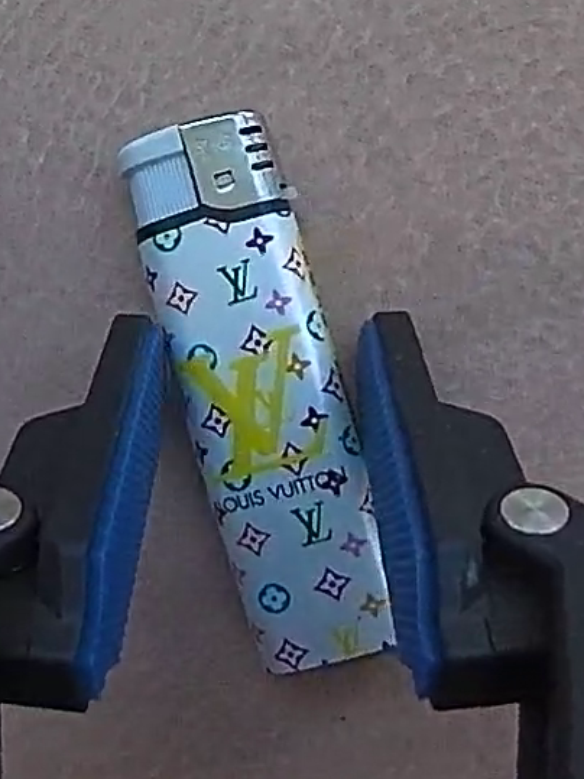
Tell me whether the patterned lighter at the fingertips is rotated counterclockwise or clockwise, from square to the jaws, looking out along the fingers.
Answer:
Counterclockwise.
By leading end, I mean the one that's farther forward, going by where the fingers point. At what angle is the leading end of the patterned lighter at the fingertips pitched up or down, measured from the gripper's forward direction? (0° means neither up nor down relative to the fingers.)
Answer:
Up by 57°.
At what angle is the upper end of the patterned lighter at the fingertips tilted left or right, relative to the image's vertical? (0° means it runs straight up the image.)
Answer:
Left by 14°.
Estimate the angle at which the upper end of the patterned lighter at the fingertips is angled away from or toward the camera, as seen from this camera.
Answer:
0°.
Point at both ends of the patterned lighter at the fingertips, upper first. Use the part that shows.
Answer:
(193, 120) and (332, 667)
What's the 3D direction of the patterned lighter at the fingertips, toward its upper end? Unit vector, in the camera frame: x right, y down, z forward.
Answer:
x=-0.25, y=-0.97, z=-0.01
